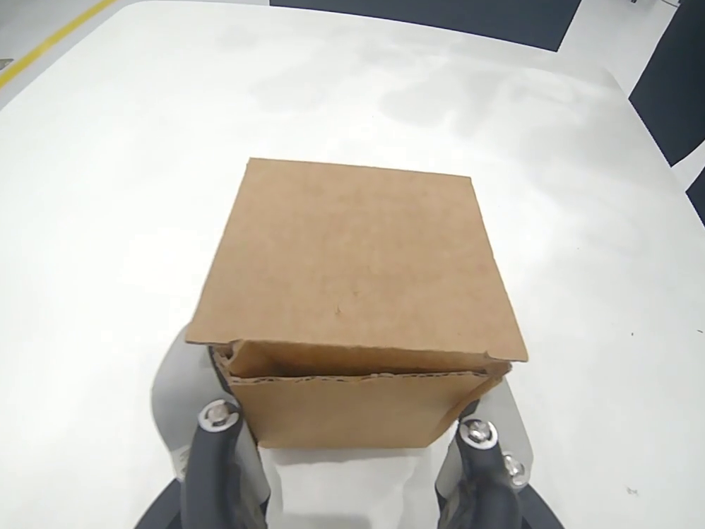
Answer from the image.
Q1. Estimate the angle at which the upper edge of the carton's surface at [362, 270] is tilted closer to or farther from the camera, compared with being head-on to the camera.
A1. farther from the camera by 45°

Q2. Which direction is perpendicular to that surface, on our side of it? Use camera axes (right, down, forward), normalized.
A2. x=0.08, y=-0.72, z=-0.69

